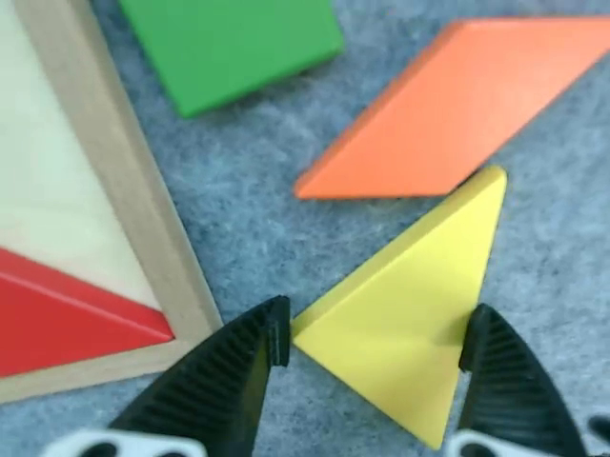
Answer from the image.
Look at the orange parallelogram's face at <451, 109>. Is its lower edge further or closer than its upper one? further
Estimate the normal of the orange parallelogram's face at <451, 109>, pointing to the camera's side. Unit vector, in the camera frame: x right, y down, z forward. (0.05, 0.47, -0.88)
